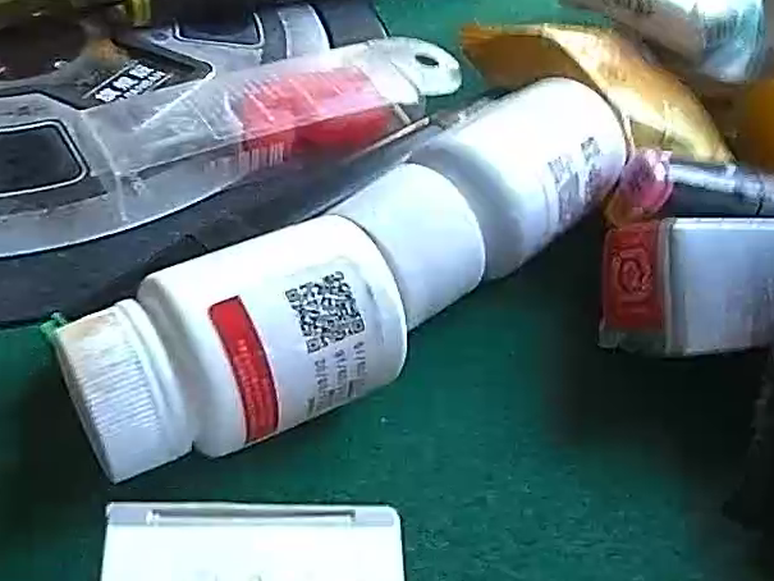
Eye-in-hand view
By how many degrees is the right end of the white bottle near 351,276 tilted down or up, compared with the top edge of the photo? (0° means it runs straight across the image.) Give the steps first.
Ends: right 613,111; left 89,445
Result: Up by 32 degrees

